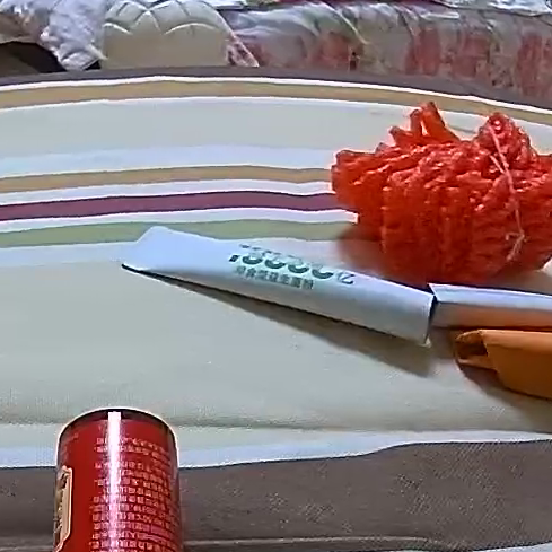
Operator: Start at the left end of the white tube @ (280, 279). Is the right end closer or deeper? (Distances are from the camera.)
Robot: closer
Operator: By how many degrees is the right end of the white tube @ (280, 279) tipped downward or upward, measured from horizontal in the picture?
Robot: downward by 14°
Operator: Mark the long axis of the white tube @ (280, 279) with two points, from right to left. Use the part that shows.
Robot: (433, 321) and (125, 245)
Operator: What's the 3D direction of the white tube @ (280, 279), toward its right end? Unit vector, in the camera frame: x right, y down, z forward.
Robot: (0.91, 0.21, -0.36)
